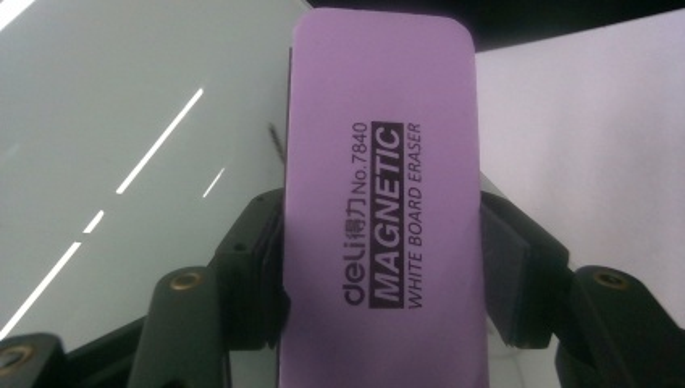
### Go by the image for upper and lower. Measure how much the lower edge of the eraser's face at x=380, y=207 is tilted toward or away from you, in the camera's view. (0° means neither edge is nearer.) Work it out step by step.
Normal (right, down, forward): (0.05, -0.08, -1.00)
Result: 3° toward.

